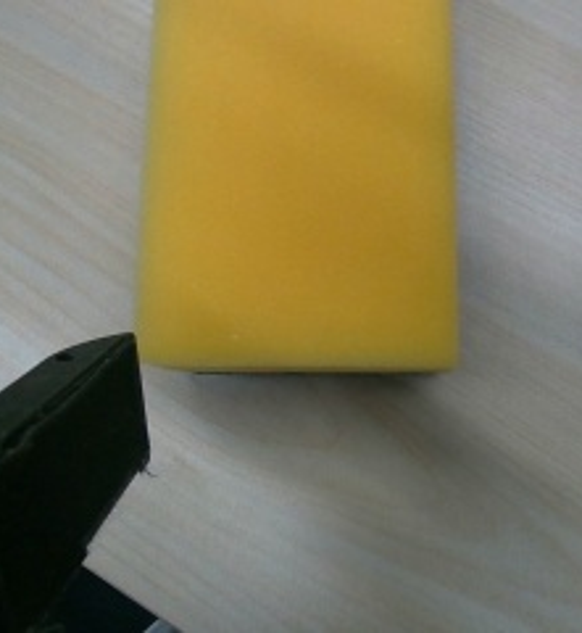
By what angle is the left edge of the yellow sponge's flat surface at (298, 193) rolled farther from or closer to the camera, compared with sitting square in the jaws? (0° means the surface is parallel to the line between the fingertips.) 1 deg farther
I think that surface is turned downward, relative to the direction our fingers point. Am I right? nope
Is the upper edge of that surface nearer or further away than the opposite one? further away
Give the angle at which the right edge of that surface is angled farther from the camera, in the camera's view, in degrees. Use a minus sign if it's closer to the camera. -7
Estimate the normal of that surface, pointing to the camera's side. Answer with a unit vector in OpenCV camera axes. (-0.14, -0.15, -0.98)
